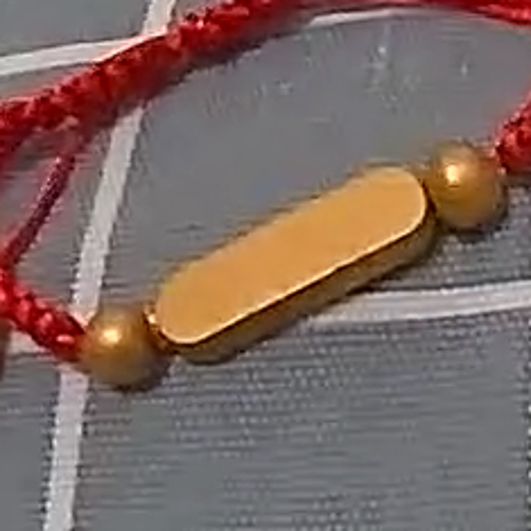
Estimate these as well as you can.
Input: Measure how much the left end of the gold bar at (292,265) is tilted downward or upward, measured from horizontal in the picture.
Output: 27 degrees down
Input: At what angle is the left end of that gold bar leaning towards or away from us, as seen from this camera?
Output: 4 degrees away
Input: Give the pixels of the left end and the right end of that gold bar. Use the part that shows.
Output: (157,336) and (429,196)
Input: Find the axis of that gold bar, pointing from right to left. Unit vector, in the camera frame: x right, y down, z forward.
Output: x=-0.89, y=0.45, z=0.09
